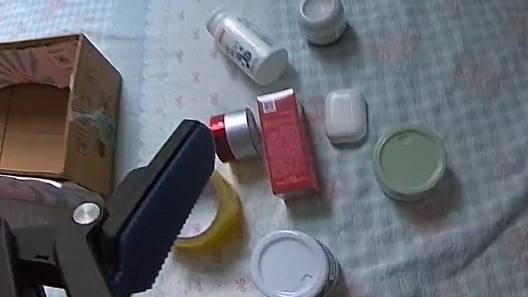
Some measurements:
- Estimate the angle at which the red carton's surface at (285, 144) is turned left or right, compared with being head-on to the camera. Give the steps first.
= Normal (right, down, forward): (-0.29, -0.26, -0.92)
Result: Left by 14°.
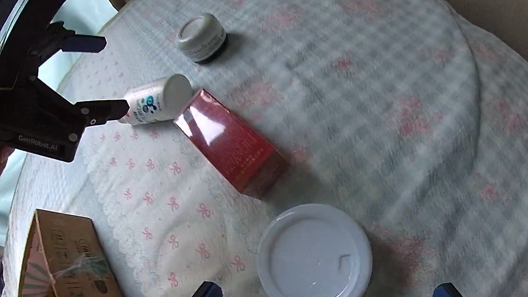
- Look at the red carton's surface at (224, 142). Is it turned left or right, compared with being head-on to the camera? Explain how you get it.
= Normal (right, down, forward): (-0.34, -0.31, -0.89)
Result: Left.
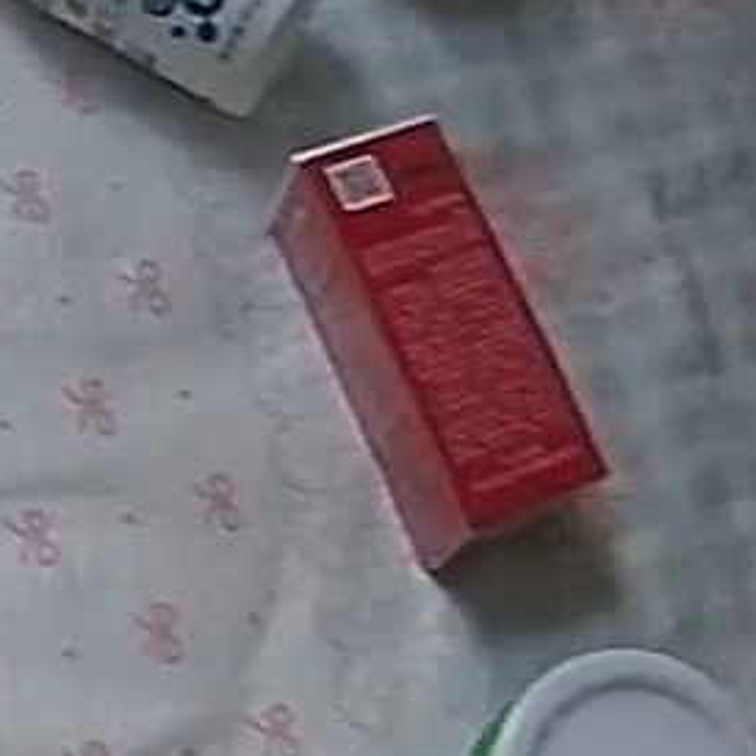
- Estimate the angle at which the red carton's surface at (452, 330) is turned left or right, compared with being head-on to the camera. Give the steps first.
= Normal (right, down, forward): (0.24, -0.34, -0.91)
Result: Right by 18°.
